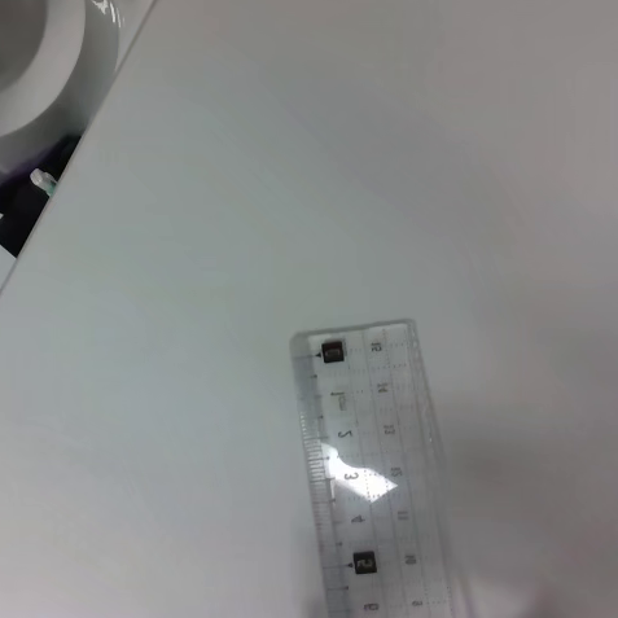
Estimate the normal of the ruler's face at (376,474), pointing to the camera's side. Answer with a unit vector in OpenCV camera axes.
x=-0.04, y=-0.02, z=-1.00
